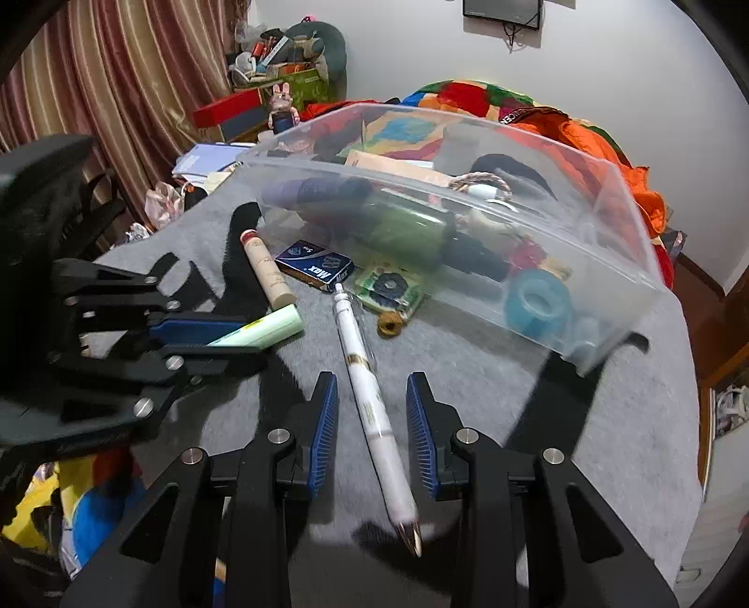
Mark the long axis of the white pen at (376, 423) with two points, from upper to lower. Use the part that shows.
(337, 284) and (417, 557)

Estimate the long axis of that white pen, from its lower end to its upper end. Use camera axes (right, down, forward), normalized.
x=-0.26, y=-0.72, z=0.65

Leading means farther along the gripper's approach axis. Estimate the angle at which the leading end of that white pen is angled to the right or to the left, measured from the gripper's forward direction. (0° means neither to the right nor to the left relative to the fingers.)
17 degrees left

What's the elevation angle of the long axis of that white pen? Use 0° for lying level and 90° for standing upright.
2 degrees

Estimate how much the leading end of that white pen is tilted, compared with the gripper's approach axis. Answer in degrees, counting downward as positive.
-34

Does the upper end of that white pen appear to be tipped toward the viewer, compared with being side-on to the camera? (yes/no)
No

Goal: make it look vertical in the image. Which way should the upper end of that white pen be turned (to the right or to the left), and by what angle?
Turn it 16 degrees right

